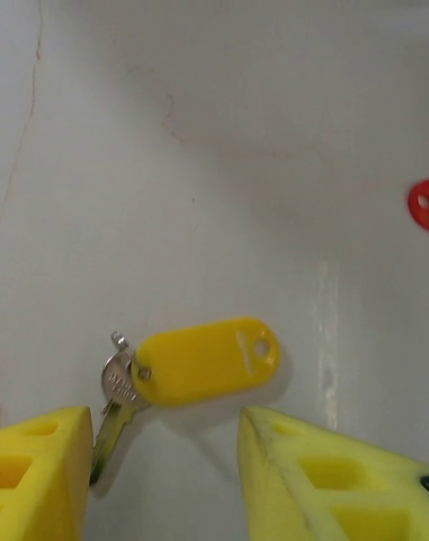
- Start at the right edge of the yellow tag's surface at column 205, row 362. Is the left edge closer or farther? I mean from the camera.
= closer
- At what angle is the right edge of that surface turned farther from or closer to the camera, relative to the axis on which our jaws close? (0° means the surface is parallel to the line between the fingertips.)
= farther by 12°
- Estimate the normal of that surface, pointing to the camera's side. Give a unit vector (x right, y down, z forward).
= x=0.32, y=-0.28, z=-0.90
